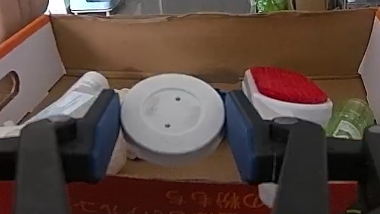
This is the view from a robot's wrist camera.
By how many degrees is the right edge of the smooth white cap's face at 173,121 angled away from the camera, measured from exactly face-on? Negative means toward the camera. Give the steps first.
Normal (right, down, forward): [0.02, -0.68, -0.74]
Result: 0

